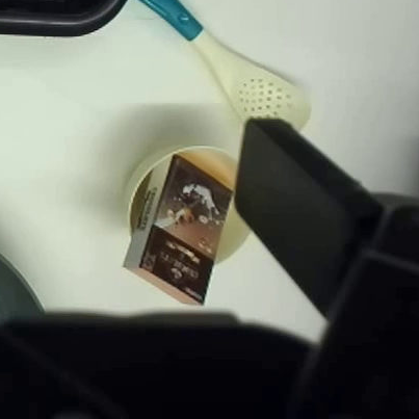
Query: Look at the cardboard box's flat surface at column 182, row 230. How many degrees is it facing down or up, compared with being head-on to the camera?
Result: 7 deg up
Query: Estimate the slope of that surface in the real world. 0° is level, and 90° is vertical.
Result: 33 deg
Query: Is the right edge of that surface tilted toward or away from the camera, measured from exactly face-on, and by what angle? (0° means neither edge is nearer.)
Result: 36 deg away from the camera
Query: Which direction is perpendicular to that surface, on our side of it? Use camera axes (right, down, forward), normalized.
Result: (0.61, -0.12, -0.78)
